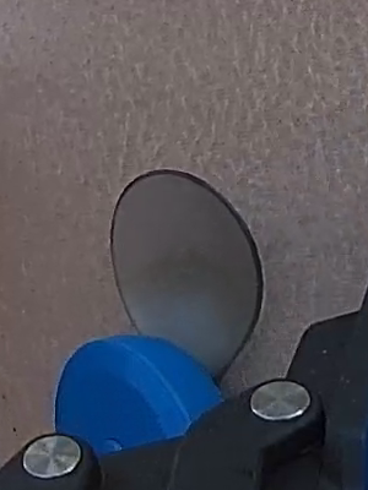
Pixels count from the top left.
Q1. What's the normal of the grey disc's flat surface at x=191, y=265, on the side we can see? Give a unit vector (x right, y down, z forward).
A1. [-0.57, 0.05, -0.82]

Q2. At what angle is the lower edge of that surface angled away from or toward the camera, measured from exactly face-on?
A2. away by 5°

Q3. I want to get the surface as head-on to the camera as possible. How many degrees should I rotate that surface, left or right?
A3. turn it right by 34°

